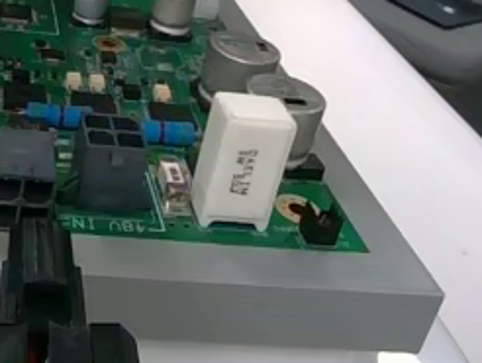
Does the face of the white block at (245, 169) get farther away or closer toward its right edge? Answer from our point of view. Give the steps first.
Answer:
Normal (right, down, forward): [0.21, 0.56, -0.81]
Result: farther away
